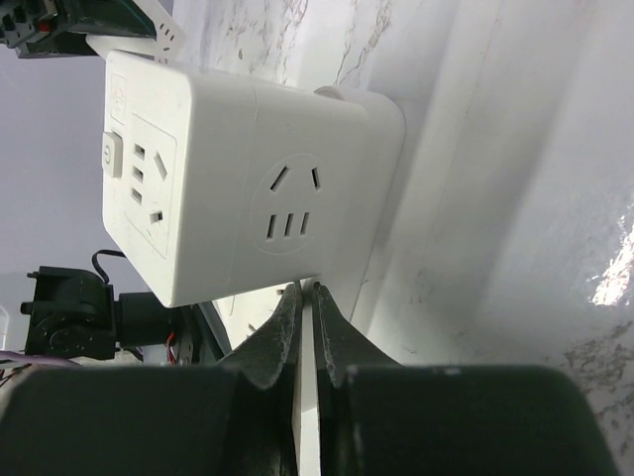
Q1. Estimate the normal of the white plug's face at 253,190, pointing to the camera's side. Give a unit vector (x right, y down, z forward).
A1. (0.66, 0.44, -0.61)

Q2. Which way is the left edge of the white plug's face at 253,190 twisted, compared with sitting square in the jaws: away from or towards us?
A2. towards

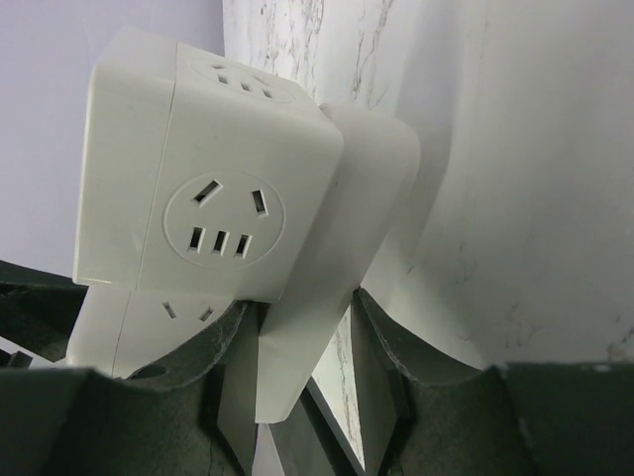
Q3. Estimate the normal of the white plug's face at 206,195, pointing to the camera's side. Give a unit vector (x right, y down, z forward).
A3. (0.27, 0.56, -0.79)

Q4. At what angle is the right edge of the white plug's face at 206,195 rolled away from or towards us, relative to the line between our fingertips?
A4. away by 15 degrees

